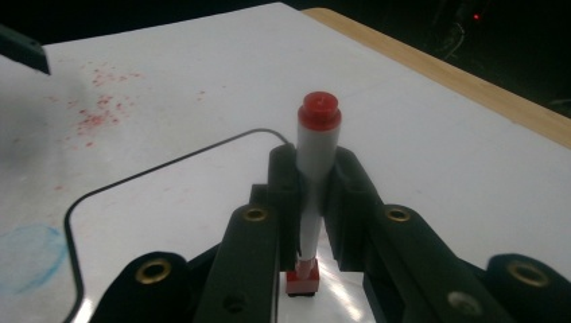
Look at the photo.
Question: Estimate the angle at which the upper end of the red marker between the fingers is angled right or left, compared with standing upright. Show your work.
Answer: Ends: upper (323, 92); lower (303, 296)
Axis, lower to upper (right, down, forward): x=0.01, y=-0.80, z=-0.60
Up: x=0.04, y=-0.71, z=-0.71
Result: 4° left.

